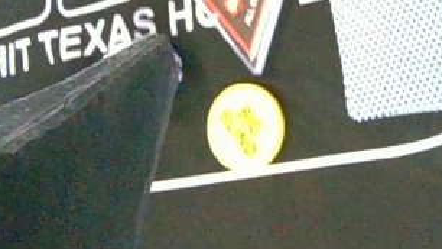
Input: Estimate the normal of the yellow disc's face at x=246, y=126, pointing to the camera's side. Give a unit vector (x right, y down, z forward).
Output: [-0.54, 0.02, -0.84]
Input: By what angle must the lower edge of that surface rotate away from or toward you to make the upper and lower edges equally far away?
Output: turn it toward me by 2 degrees
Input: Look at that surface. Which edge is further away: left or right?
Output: left
